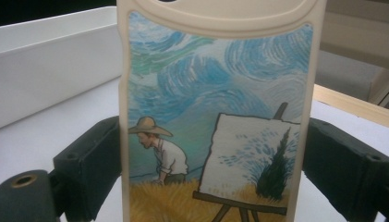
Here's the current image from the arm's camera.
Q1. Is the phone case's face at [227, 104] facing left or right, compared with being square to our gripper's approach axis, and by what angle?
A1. 1 degree right.

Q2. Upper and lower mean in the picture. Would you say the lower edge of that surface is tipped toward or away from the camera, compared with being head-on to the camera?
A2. Away.

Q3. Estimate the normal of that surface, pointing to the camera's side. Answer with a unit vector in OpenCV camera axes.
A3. (0.03, 0.18, -0.98)

